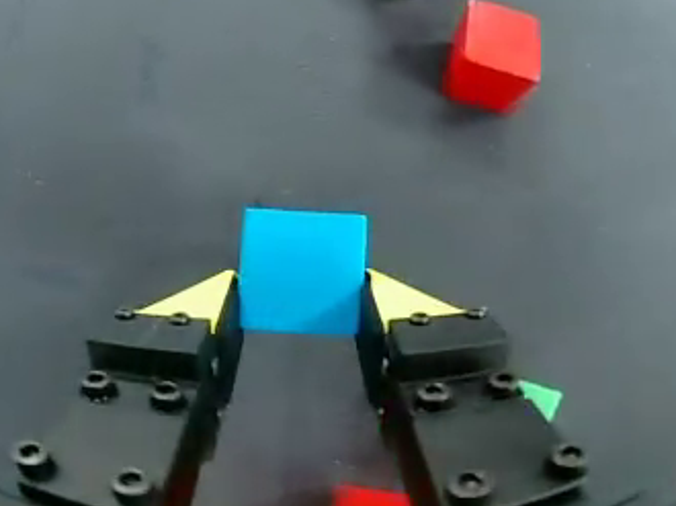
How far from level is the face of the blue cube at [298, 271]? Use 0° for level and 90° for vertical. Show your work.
Normal (right, down, forward): x=0.03, y=-0.15, z=-0.99
Up: x=0.07, y=-0.10, z=-0.99
Result: 4 deg
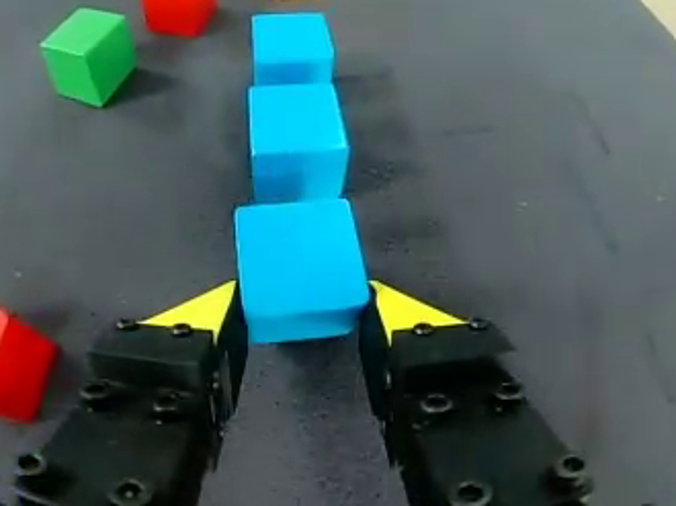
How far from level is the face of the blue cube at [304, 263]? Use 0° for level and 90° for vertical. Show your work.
Normal (right, down, forward): x=0.11, y=-0.40, z=-0.91
Up: x=0.10, y=-0.42, z=-0.90
Result: 1 deg
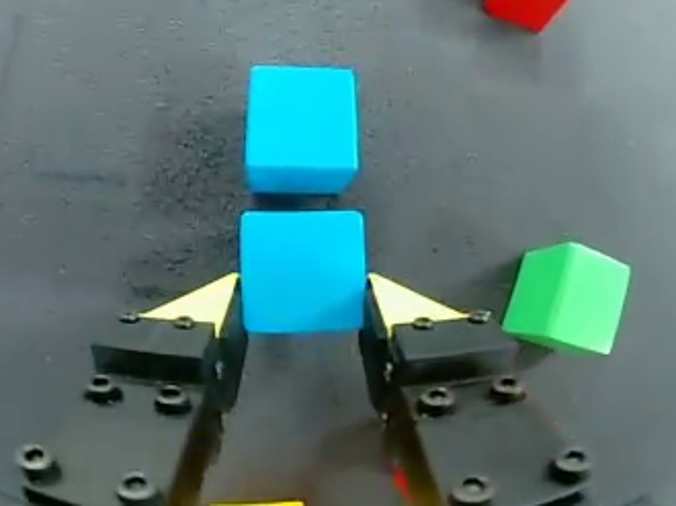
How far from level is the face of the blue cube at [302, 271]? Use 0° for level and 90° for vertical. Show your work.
Normal (right, down, forward): x=0.12, y=-0.03, z=-0.99
Up: x=0.15, y=-0.09, z=-0.98
Result: 4 deg
